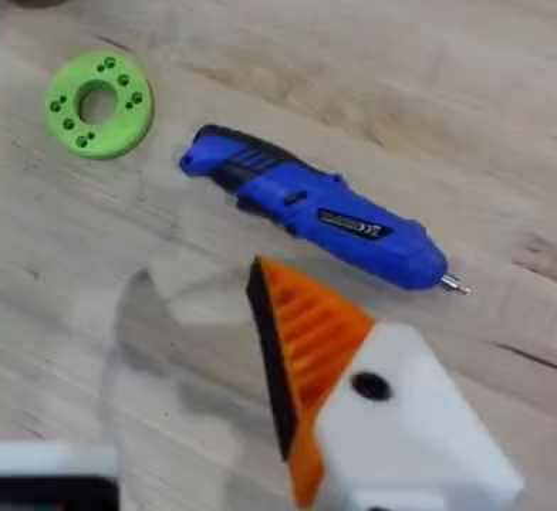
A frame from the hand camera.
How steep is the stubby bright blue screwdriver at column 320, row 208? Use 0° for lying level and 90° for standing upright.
2 degrees.
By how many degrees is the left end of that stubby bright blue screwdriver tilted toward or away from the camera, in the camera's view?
Toward the camera by 5 degrees.
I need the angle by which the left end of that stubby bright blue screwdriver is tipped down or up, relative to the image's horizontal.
Up by 30 degrees.
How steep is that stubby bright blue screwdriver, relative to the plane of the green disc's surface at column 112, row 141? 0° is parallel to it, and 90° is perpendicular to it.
2 degrees.
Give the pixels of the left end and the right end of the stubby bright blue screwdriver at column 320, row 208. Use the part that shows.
column 193, row 136 and column 468, row 292
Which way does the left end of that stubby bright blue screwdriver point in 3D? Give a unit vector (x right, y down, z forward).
[-0.84, -0.53, -0.07]
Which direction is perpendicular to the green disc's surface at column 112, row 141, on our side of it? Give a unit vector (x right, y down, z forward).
[0.13, -0.02, -0.99]
